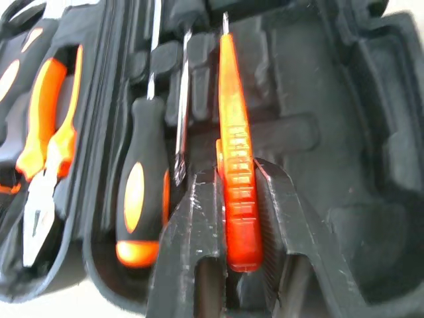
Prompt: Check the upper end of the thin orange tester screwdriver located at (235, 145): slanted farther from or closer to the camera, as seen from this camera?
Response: farther from the camera

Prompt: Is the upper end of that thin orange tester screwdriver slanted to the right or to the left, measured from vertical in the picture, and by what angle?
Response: 5 deg to the left

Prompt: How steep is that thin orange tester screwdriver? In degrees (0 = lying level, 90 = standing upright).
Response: 11 deg

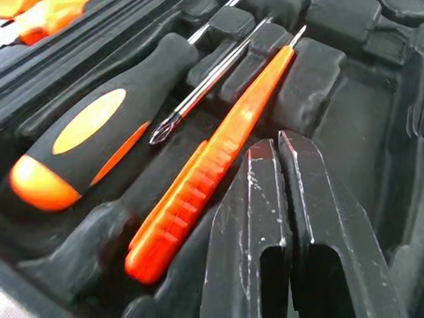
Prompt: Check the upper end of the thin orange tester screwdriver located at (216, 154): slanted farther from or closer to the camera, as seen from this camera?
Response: farther from the camera

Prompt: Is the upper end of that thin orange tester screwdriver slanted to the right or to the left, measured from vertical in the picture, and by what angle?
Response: 34 deg to the right

